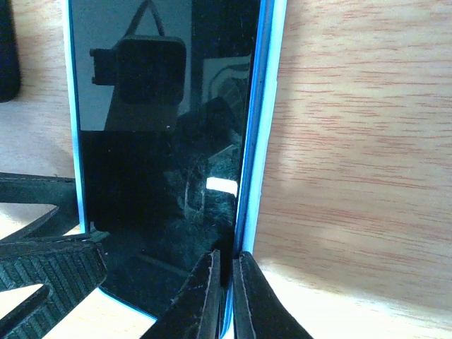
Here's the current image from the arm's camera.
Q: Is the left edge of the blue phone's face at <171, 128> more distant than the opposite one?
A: yes
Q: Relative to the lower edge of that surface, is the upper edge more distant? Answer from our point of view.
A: no
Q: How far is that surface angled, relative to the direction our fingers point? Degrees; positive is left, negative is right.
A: 22
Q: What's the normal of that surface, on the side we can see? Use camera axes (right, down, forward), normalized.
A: x=-0.37, y=0.26, z=-0.89
